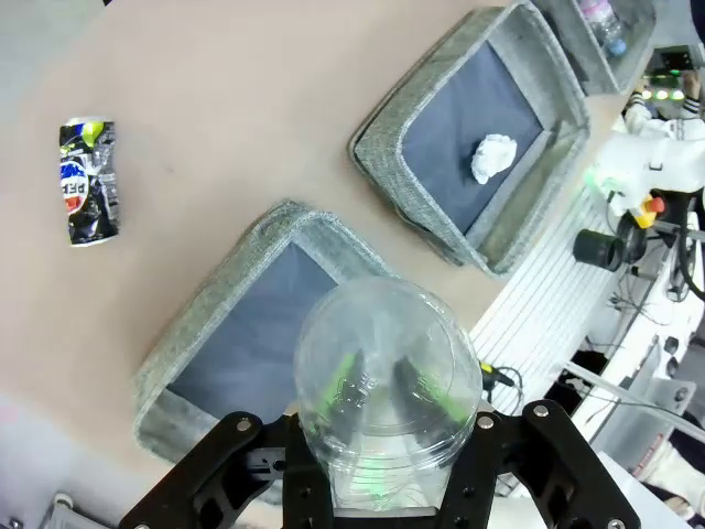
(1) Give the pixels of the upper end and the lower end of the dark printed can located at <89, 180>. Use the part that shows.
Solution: <89, 116> and <93, 244>
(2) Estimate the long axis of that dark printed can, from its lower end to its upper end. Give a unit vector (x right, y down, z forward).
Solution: x=-0.09, y=-0.99, z=-0.09
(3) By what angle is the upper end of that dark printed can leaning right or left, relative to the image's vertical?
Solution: left by 2 degrees
